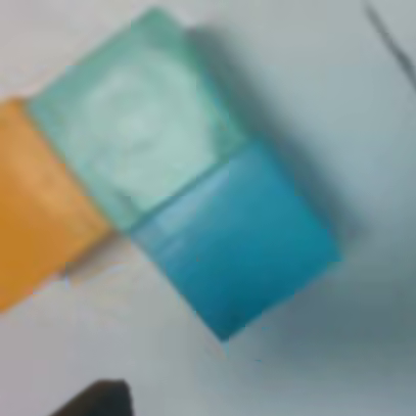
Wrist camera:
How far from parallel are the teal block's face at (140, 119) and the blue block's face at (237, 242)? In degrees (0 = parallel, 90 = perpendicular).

3 degrees

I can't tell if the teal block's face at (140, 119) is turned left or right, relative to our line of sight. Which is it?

left

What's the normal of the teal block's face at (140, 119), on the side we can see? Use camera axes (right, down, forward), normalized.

[-0.13, 0.13, -0.98]

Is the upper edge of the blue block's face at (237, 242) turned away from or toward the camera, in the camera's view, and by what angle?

toward the camera by 12 degrees

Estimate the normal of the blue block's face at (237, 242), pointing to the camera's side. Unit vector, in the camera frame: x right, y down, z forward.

[-0.09, 0.15, -0.98]

